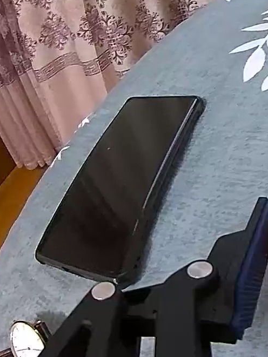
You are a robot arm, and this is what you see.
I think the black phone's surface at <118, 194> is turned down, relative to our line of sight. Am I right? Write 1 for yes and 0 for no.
0

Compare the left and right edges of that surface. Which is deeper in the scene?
left

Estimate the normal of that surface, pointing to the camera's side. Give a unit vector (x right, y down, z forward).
[-0.36, -0.66, -0.66]

